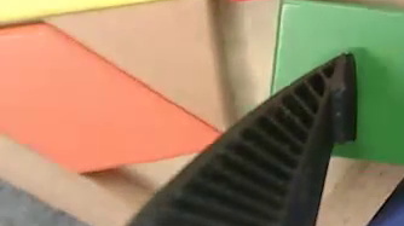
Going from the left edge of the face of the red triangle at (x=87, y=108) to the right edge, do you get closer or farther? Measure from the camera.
Closer
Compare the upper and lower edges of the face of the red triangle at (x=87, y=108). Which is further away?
The lower edge
